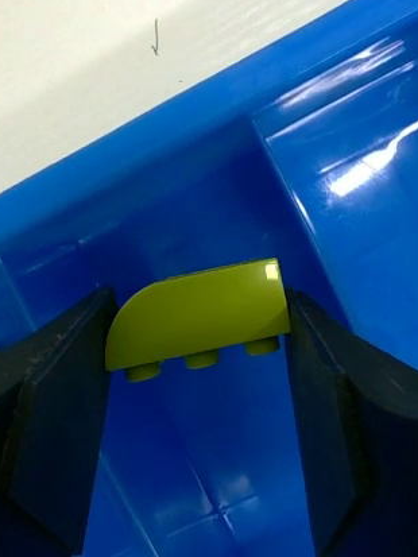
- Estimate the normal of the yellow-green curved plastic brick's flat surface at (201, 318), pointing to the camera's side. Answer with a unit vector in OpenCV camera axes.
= x=-0.06, y=-0.09, z=-0.99
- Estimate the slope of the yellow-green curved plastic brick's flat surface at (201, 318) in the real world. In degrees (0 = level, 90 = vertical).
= 15 degrees
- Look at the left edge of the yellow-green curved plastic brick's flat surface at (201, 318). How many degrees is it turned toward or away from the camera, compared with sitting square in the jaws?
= Away by 2 degrees
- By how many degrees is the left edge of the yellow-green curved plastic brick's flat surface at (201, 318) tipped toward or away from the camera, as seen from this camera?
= Away by 4 degrees
